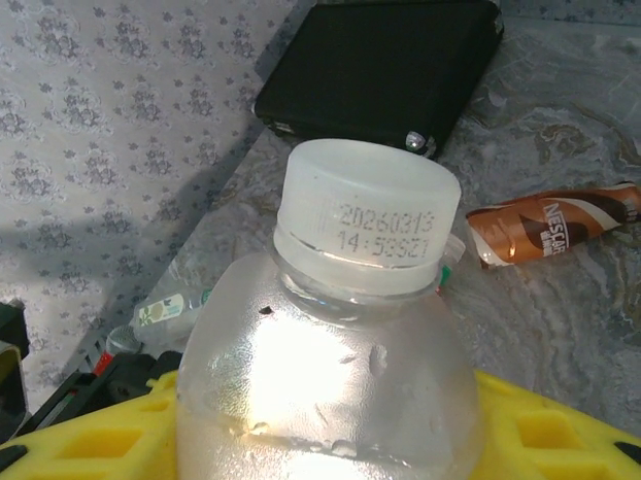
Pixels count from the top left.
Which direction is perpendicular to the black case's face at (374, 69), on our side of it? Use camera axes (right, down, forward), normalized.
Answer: [-0.50, -0.37, -0.78]
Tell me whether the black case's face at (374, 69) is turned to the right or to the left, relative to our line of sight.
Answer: To the left.
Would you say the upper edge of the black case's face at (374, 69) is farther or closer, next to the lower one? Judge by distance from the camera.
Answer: Farther.
